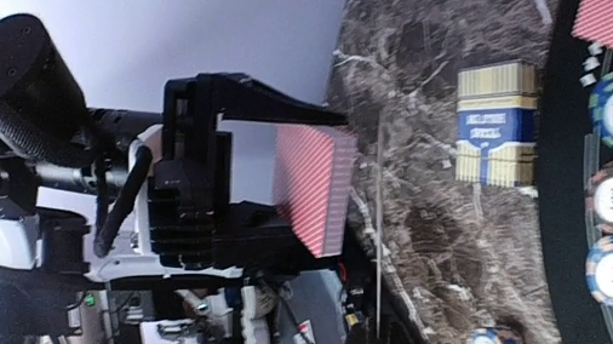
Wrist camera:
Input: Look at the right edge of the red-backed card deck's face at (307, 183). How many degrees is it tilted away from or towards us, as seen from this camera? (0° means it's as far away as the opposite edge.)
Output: Towards by 68 degrees
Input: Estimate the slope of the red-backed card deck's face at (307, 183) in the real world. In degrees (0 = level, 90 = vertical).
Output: 3 degrees
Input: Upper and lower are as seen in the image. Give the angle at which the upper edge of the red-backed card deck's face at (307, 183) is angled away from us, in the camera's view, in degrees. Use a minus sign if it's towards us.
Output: -1
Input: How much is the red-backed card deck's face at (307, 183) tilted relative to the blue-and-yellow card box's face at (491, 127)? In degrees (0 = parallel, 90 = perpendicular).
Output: 2 degrees
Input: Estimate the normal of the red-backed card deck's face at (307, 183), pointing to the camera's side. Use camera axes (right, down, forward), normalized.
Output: [-0.93, 0.00, -0.38]
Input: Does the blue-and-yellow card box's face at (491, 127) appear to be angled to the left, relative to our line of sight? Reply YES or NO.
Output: YES
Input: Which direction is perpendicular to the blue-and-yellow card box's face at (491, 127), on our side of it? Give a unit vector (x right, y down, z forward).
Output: [-0.94, 0.01, -0.34]
